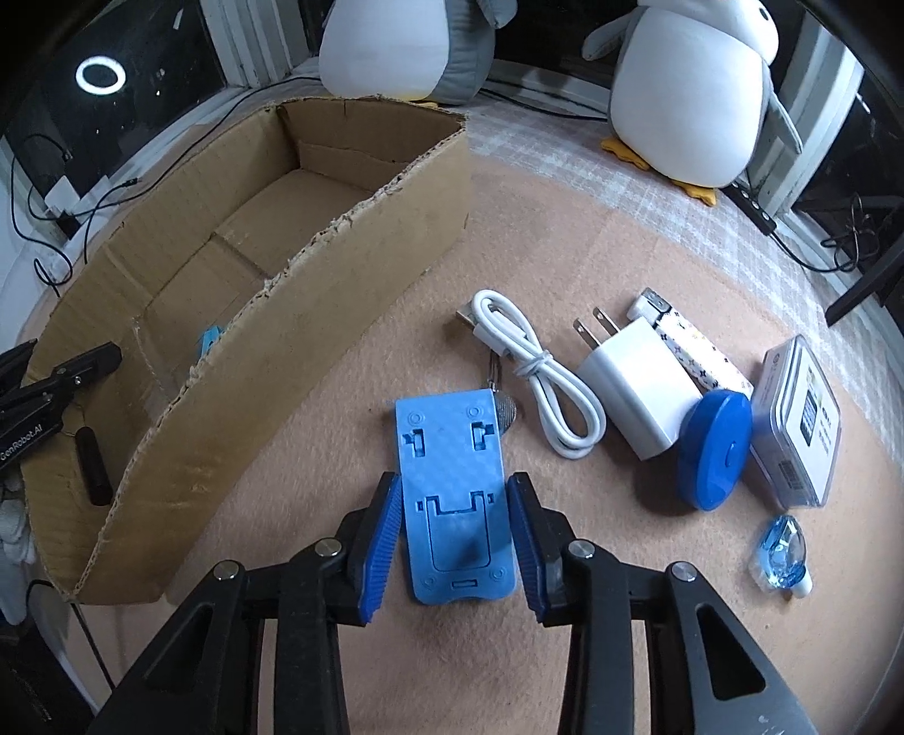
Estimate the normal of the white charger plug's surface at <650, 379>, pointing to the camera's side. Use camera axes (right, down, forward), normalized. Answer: (-0.02, -0.41, -0.91)
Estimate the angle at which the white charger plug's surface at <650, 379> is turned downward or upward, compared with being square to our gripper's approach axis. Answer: upward by 35°
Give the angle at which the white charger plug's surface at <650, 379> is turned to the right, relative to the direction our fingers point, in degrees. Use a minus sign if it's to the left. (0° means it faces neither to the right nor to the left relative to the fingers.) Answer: -2
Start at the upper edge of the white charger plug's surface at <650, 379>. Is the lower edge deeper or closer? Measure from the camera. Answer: closer
